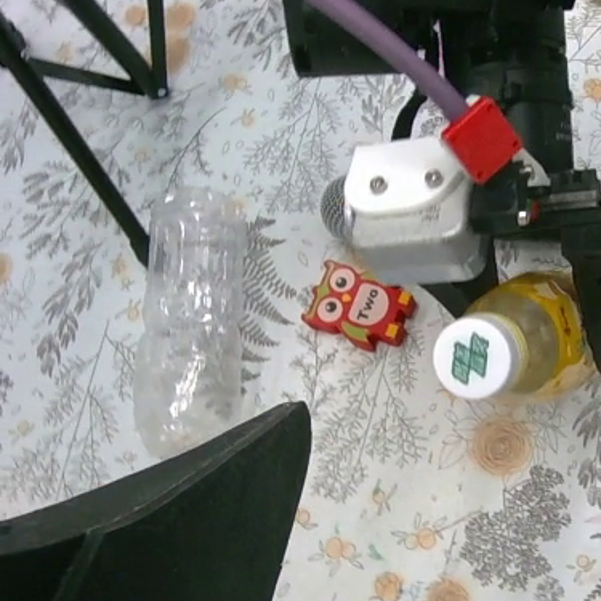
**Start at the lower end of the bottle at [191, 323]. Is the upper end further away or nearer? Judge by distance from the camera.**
Further away

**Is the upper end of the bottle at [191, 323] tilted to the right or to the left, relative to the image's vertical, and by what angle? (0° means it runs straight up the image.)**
5° right

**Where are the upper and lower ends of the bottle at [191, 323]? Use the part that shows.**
[202, 190] and [180, 457]

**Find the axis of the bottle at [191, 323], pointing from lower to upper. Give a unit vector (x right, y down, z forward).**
x=0.06, y=-0.97, z=0.22

